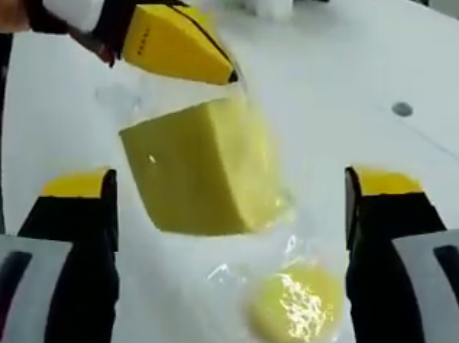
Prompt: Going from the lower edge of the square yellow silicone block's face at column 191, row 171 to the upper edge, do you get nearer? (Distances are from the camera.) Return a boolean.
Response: True

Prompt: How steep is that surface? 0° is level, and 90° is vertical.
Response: 68°

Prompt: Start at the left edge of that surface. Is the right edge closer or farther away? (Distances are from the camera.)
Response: Closer

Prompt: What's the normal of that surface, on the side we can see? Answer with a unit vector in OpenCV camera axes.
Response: x=-0.60, y=0.34, z=-0.73

